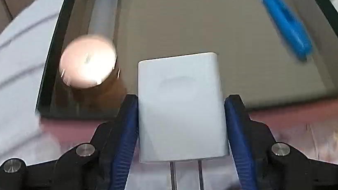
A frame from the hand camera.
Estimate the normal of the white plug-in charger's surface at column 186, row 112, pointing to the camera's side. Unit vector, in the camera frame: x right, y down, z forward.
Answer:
x=-0.16, y=-0.24, z=-0.96
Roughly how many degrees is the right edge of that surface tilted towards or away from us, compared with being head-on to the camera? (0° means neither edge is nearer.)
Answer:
towards by 5°
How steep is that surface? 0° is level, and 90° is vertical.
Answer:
18°
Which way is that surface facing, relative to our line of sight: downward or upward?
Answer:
up
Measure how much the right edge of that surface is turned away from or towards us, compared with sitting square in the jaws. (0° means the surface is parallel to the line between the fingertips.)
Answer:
towards by 7°
